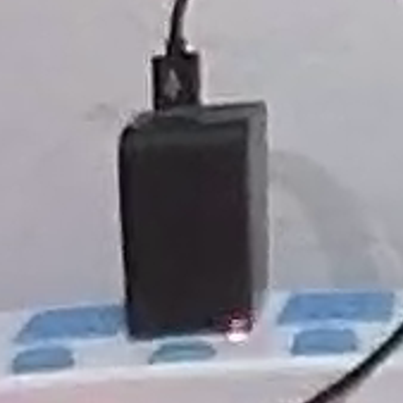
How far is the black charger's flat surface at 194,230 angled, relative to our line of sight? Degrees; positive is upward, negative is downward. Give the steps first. Normal (right, down, forward): x=-0.10, y=0.23, z=-0.97
Result: -14
